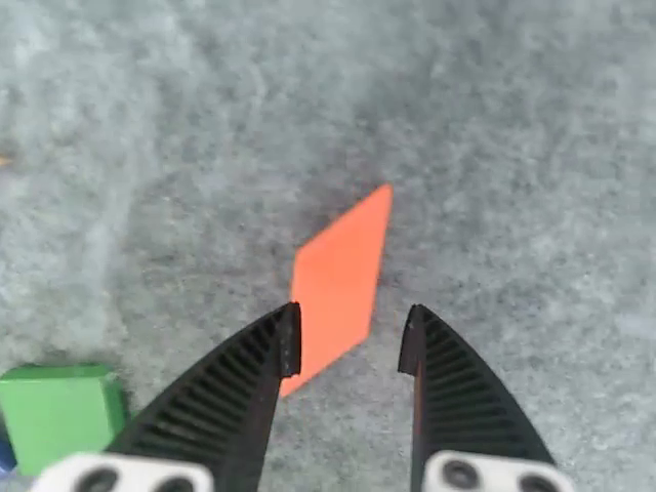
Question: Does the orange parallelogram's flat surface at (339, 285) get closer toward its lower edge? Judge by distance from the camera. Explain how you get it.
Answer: Normal (right, down, forward): [0.05, 0.22, -0.97]
Result: No

